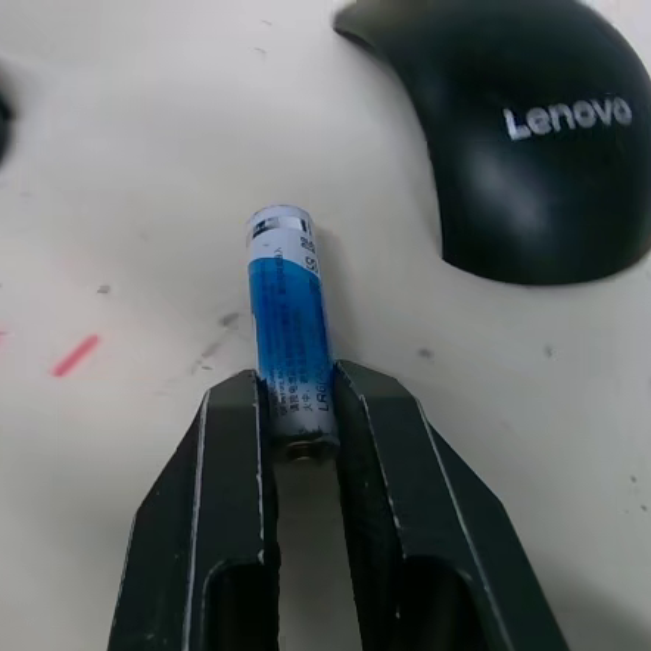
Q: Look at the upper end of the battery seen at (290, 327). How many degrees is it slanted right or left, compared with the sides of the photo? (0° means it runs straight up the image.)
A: left by 7°
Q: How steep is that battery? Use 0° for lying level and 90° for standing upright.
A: 6°
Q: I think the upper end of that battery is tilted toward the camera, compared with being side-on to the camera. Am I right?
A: nope
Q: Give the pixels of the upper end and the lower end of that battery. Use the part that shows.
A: (276, 205) and (304, 448)
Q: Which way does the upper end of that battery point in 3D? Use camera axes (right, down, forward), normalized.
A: (-0.13, -0.77, 0.62)
